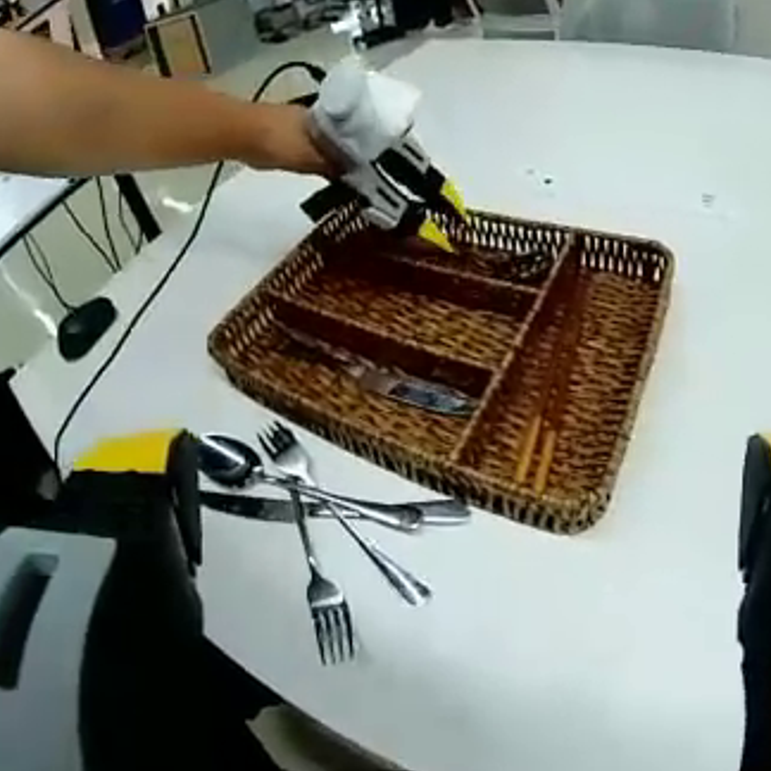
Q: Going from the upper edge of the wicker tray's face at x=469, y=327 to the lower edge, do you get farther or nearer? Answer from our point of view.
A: Nearer
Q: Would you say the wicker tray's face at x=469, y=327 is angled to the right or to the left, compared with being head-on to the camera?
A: Left
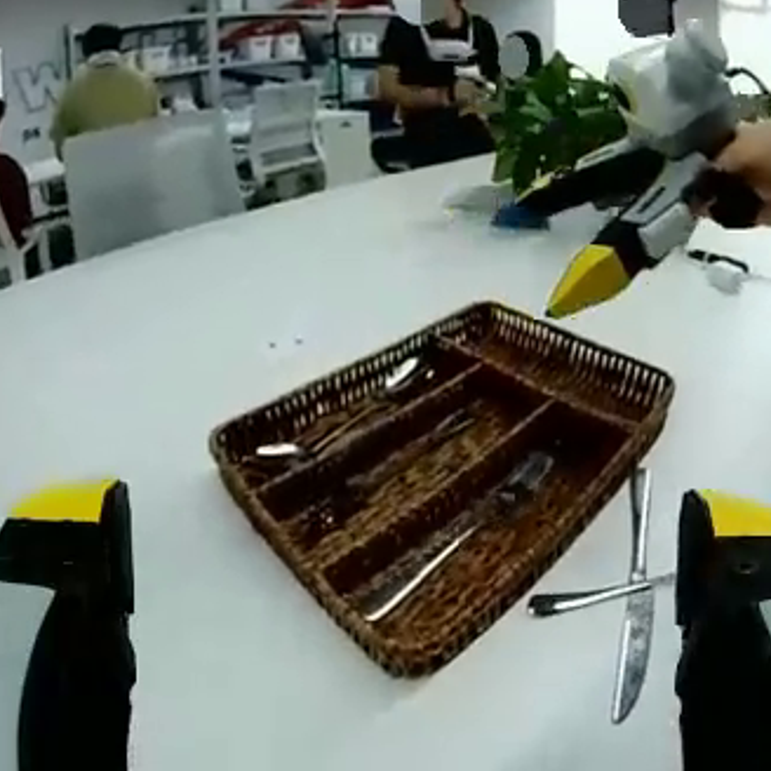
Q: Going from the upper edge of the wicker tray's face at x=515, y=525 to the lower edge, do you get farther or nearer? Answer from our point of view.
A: Nearer
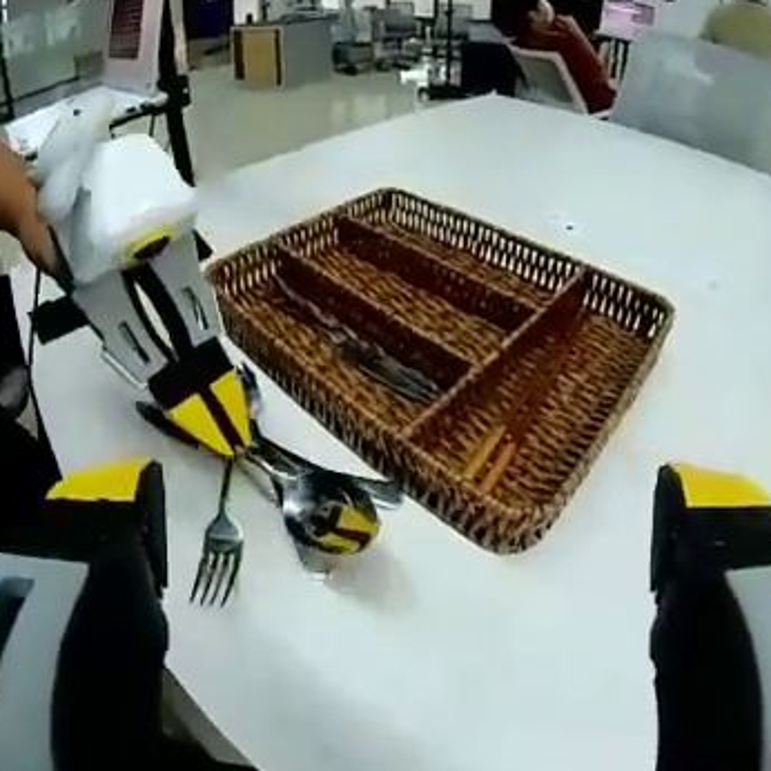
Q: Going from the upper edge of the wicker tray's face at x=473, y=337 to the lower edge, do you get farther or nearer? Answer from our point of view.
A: Nearer
